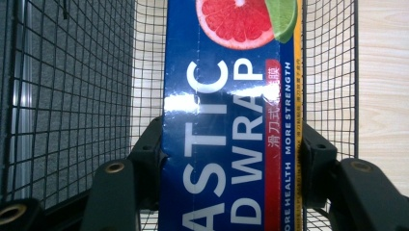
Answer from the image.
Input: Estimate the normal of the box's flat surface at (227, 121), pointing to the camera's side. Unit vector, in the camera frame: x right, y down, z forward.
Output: x=-0.02, y=-0.05, z=-1.00
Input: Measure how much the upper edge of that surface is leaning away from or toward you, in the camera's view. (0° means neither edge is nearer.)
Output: 1° away from me
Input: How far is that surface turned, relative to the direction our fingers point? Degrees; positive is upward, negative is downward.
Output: 21
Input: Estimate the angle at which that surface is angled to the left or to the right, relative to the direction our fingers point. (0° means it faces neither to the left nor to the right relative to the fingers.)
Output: 1° to the left
